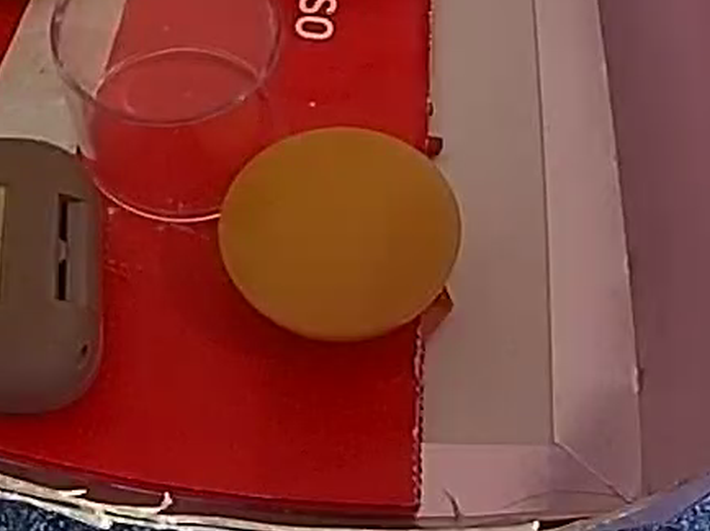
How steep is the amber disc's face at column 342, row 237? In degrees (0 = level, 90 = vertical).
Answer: 8 degrees
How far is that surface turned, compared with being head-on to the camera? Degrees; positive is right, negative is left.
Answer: 0
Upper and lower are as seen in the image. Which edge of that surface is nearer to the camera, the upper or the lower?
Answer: lower
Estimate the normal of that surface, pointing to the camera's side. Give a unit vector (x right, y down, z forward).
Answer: x=0.01, y=-0.34, z=-0.94
